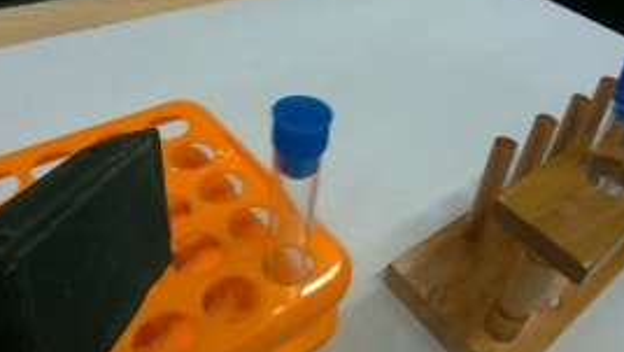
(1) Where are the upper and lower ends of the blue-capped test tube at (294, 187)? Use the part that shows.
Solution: (302, 95) and (287, 283)
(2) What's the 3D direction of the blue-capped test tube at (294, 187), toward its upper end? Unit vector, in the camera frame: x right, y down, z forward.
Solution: (0.07, -0.71, -0.70)
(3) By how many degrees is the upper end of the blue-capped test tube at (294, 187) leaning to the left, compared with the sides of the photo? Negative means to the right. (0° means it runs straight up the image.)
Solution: -5
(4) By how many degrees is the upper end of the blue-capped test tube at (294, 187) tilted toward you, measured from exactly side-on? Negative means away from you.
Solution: 48
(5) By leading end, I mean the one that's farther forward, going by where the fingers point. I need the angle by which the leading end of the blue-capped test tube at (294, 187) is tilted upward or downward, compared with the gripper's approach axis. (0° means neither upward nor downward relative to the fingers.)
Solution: 69 degrees downward
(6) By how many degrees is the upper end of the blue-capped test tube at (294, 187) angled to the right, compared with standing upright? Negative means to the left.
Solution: 0
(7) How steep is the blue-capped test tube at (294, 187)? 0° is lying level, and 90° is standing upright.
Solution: 90 degrees
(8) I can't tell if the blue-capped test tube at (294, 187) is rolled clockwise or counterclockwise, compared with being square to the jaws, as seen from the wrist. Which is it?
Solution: clockwise
